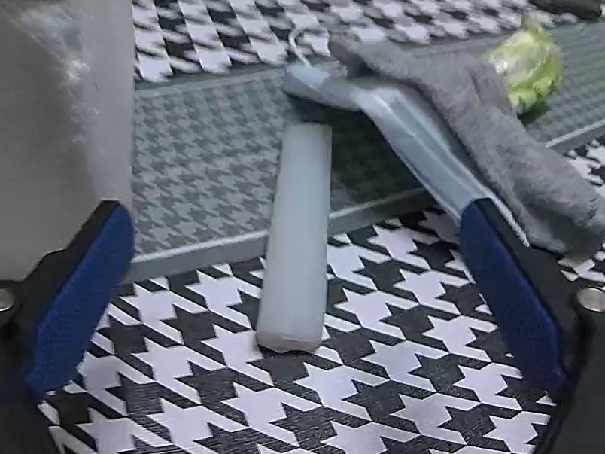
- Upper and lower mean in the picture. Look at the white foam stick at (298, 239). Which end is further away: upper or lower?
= the upper end
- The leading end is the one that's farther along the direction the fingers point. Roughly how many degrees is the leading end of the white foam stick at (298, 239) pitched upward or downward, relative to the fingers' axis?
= upward by 19 degrees
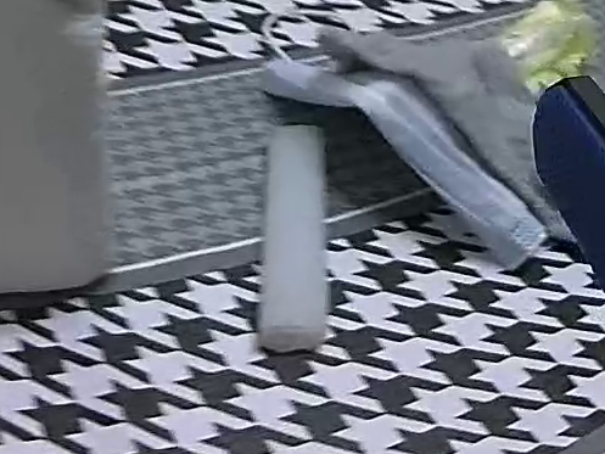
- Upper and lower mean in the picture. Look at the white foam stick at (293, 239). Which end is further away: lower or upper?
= the upper end
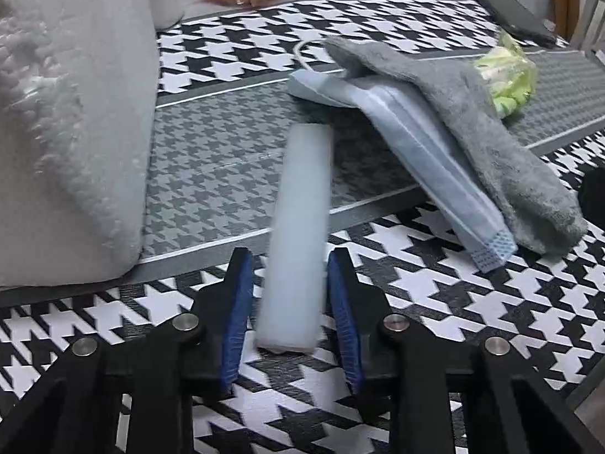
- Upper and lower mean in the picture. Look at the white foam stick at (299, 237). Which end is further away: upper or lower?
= the upper end
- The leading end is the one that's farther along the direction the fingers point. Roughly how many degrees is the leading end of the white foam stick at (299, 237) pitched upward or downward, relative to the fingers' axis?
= upward by 35 degrees
